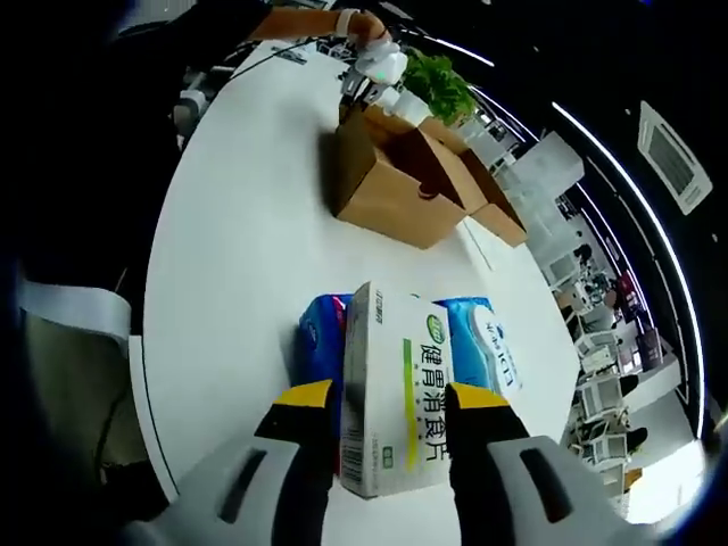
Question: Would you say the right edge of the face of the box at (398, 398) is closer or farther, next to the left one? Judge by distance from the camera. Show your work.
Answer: Normal (right, down, forward): x=0.48, y=-0.52, z=-0.71
Result: Farther.

